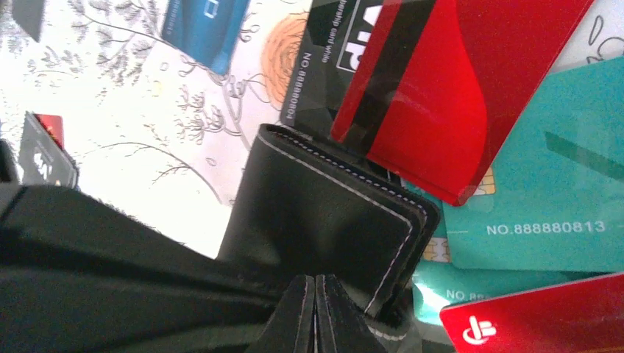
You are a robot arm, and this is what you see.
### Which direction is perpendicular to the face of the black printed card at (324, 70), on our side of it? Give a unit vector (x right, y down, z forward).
(-0.52, 0.08, -0.85)

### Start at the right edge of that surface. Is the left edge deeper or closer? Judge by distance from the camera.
deeper

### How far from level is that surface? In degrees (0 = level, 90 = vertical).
1 degree

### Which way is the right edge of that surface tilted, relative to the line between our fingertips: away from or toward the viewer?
toward

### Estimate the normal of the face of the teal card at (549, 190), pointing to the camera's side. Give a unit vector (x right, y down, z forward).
(-0.53, 0.08, -0.84)

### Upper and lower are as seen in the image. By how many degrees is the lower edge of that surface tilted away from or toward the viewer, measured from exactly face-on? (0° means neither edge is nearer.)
7 degrees away

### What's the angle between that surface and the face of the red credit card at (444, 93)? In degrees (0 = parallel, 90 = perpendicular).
1 degree

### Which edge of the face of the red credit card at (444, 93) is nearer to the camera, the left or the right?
right

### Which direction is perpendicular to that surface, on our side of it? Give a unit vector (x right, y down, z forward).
(-0.51, 0.07, -0.85)

